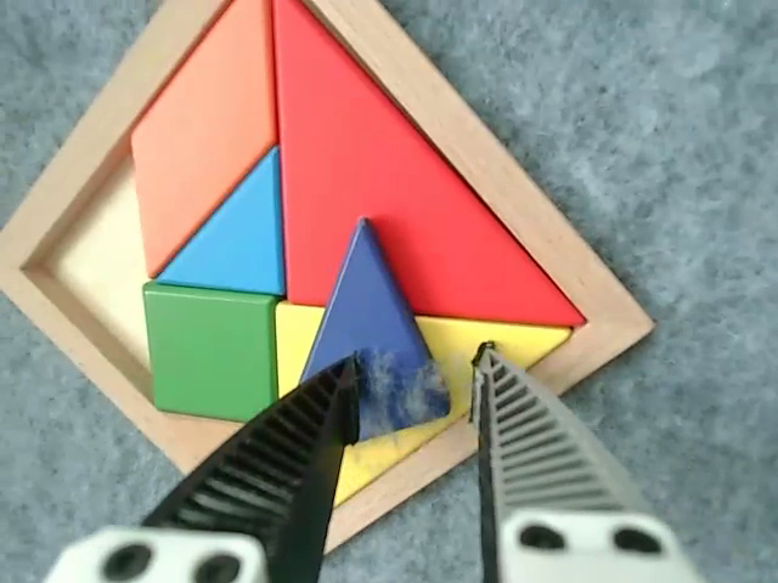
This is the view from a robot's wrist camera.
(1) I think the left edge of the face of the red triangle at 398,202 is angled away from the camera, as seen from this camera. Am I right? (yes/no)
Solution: Yes.
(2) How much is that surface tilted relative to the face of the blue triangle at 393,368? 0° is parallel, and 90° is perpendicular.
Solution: 11°.
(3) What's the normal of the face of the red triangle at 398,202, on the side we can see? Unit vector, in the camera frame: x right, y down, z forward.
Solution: (-0.18, 0.28, -0.94)
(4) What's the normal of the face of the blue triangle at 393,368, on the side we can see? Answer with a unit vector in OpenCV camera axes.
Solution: (-0.13, 0.10, -0.99)
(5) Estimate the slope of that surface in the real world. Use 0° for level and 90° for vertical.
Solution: 11°.
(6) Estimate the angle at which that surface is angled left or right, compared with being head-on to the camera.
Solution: 7° left.
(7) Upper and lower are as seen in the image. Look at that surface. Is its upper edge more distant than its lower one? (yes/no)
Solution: No.
